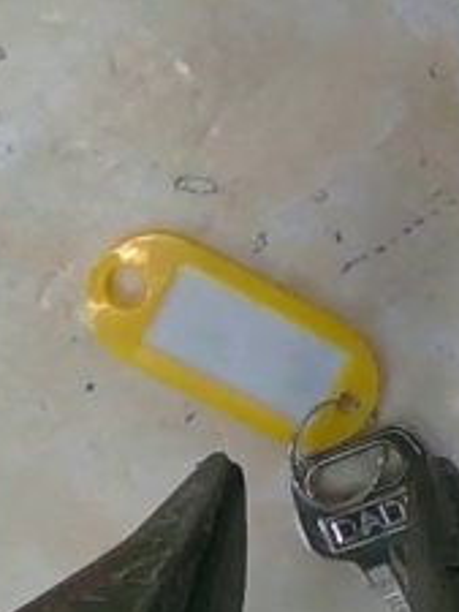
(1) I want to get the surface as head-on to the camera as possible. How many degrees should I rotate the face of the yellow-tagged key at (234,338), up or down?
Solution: turn it up by 14°
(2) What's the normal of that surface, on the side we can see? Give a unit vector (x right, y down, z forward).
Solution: x=-0.08, y=0.21, z=-0.98
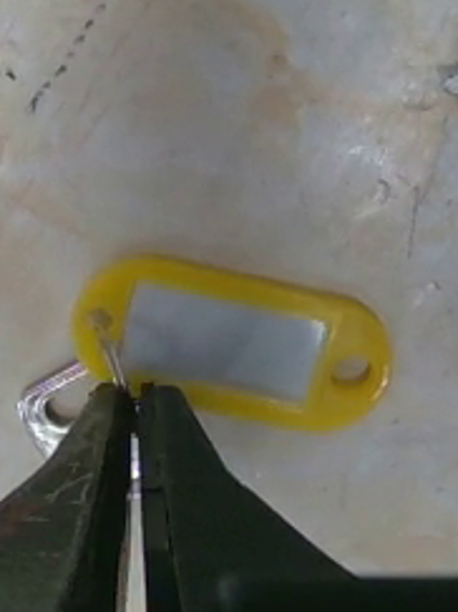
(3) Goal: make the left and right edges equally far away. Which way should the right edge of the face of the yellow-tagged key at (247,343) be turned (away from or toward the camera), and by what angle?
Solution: turn it toward the camera by 2°
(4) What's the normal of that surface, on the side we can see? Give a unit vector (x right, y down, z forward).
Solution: x=0.02, y=0.45, z=-0.89
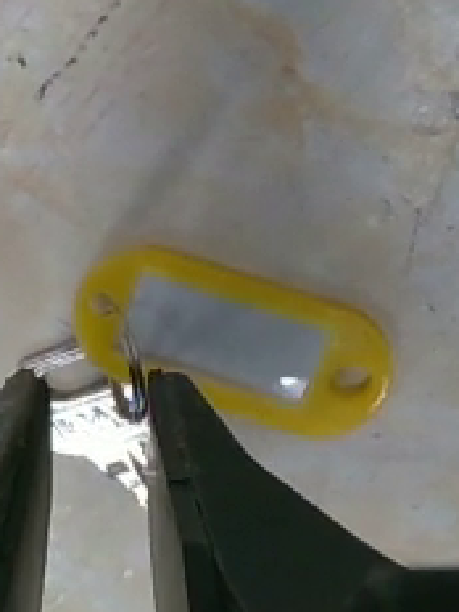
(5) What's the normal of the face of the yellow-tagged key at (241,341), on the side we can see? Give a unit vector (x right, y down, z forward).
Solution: x=-0.06, y=0.50, z=-0.86
